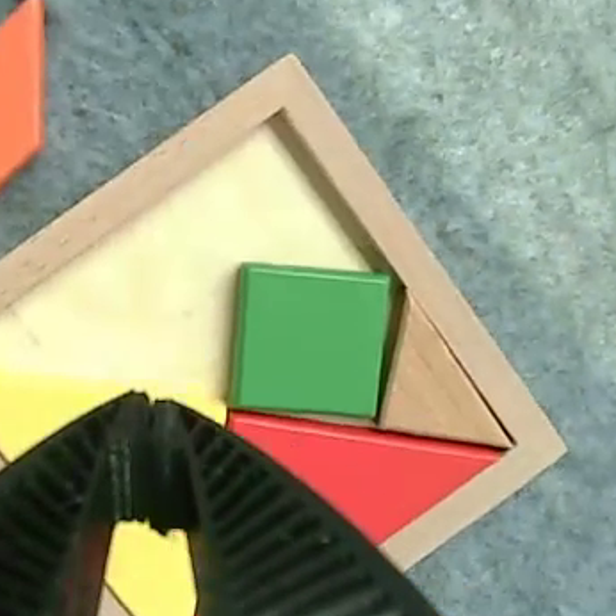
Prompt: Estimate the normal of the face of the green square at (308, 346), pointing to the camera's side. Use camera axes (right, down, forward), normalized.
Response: [0.22, 0.14, -0.97]

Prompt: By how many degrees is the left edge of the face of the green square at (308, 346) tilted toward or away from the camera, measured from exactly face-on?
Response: 13 degrees toward

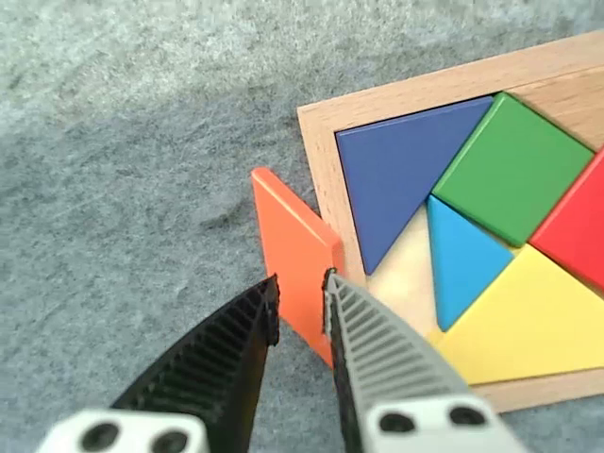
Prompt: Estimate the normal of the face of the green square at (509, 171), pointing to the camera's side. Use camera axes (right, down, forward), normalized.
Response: [-0.04, 0.25, -0.97]

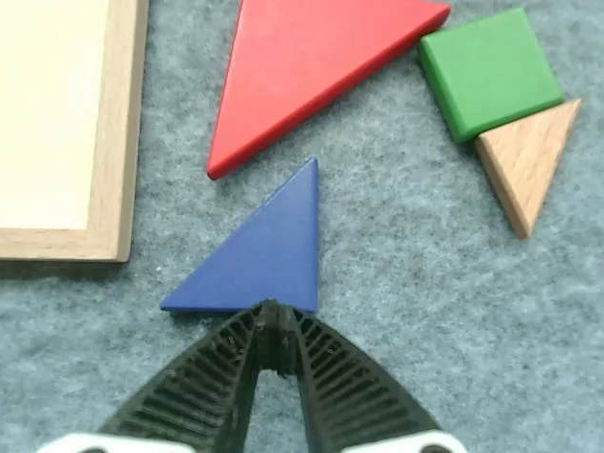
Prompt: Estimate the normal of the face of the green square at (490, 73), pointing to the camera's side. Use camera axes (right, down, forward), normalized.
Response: [-0.02, -0.16, -0.99]

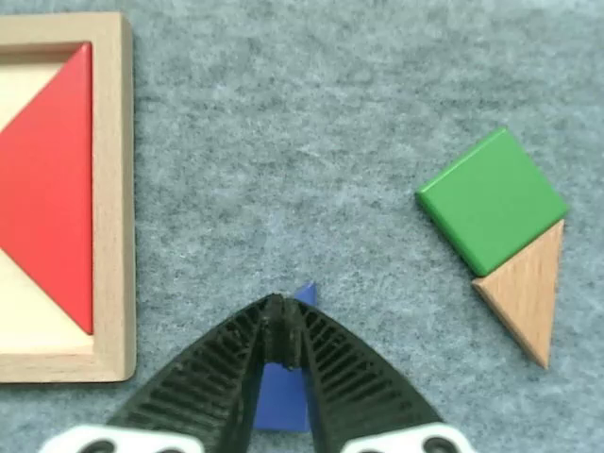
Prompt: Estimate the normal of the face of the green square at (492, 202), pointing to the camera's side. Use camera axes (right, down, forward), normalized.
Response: [-0.03, -0.03, -1.00]

